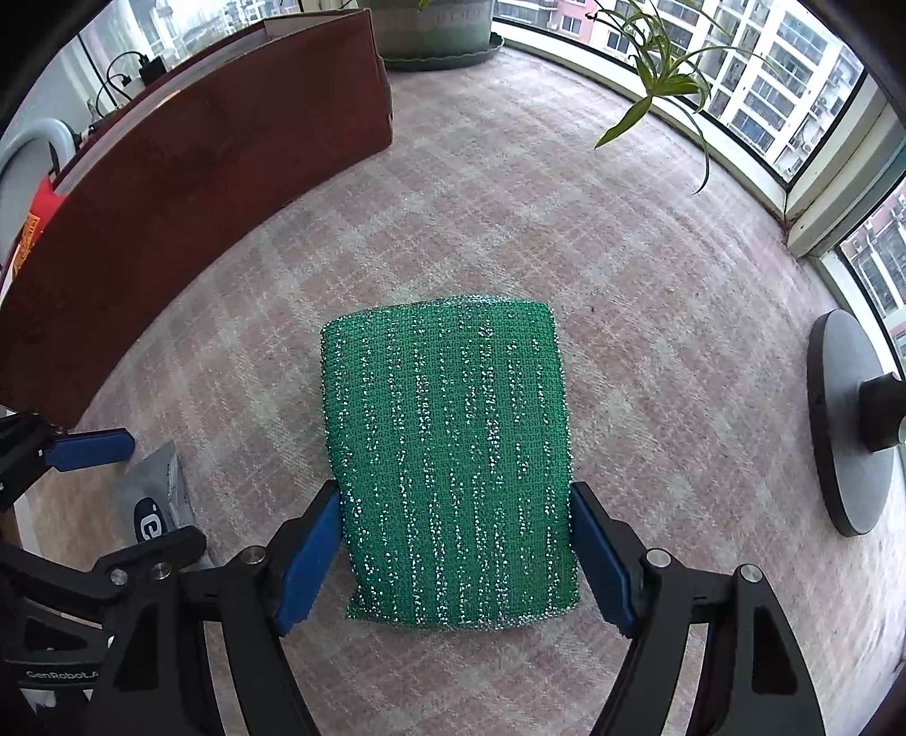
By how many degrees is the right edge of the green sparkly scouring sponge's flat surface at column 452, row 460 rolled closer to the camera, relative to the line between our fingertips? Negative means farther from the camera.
1
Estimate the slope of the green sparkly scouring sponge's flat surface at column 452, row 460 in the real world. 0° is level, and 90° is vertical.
5 degrees
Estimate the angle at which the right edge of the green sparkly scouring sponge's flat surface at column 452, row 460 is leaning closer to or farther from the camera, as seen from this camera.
1 degree closer to the camera
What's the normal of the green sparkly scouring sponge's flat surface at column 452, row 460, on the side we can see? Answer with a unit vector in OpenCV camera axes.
(-0.02, -0.26, -0.97)
